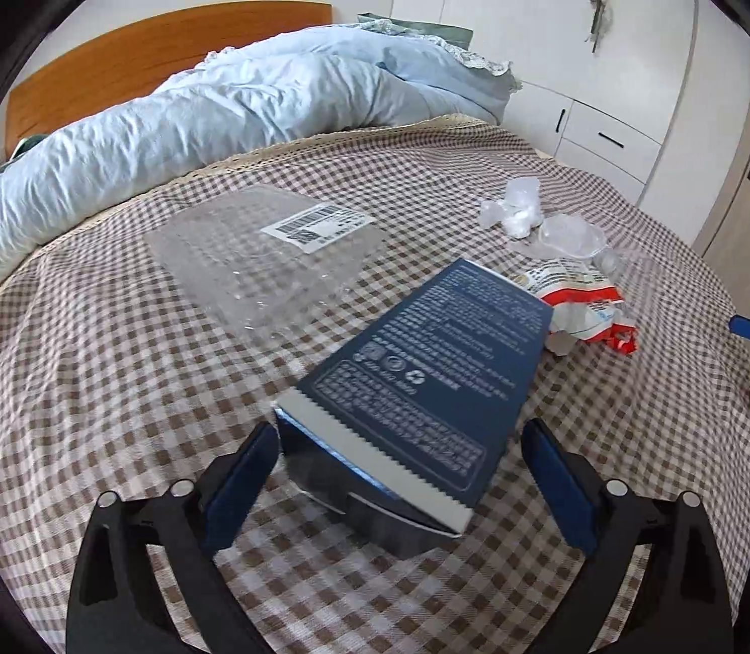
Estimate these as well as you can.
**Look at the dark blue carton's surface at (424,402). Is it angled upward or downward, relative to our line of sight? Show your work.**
Normal (right, down, forward): [0.12, -0.73, -0.68]
Result: Upward.

